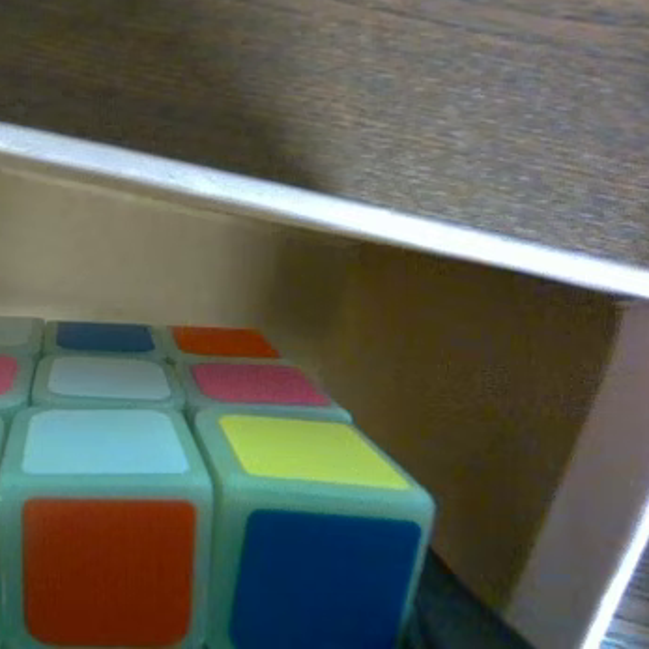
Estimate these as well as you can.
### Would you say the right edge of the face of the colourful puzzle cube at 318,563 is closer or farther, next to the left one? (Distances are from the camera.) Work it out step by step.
Normal (right, down, forward): (0.34, 0.29, -0.89)
Result: farther

